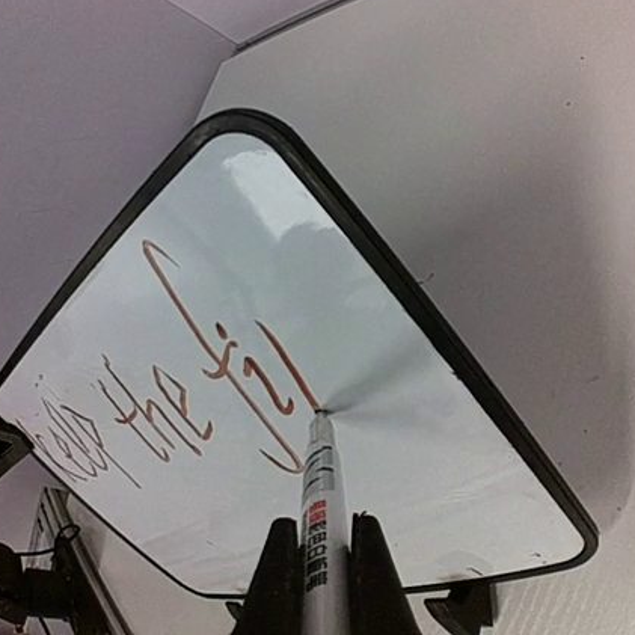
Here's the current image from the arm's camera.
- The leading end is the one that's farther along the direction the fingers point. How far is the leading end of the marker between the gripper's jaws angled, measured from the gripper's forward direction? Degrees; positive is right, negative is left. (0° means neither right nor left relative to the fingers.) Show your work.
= Ends: upper (321, 410); lower (328, 634)
Axis, lower to upper (right, down, forward): x=0.00, y=-0.14, z=0.99
Fingers: x=0.02, y=-0.52, z=0.86
Result: -1
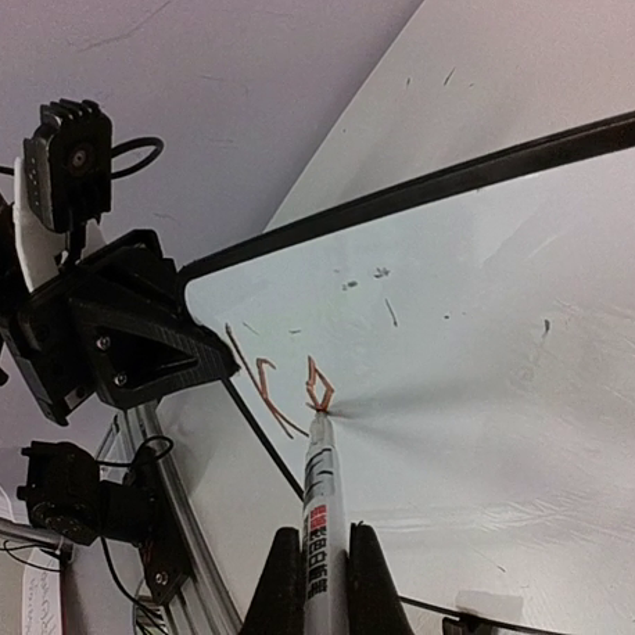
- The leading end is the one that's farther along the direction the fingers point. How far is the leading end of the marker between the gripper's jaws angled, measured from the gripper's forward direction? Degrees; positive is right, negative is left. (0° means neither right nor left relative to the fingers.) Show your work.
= Ends: upper (323, 411); lower (325, 634)
Axis, lower to upper (right, down, forward): x=0.01, y=-0.21, z=0.98
Fingers: x=0.02, y=-0.47, z=0.88
Result: -1
